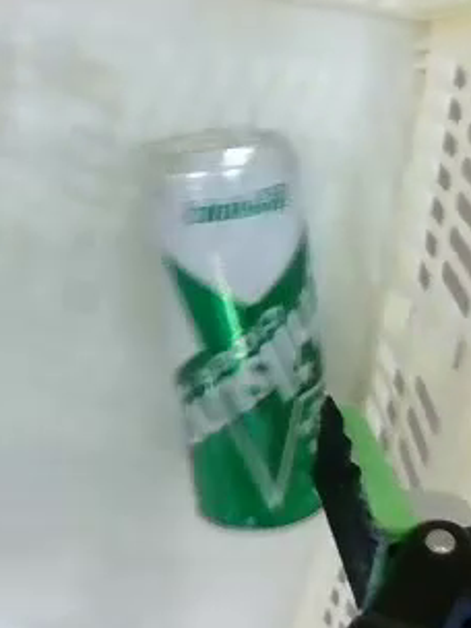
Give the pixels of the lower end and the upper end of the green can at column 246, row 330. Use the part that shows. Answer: column 251, row 531 and column 233, row 131
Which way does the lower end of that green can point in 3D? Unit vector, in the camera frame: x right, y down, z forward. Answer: (0.05, 0.96, 0.26)
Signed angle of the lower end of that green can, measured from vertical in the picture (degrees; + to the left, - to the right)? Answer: -3
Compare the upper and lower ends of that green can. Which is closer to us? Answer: The upper end
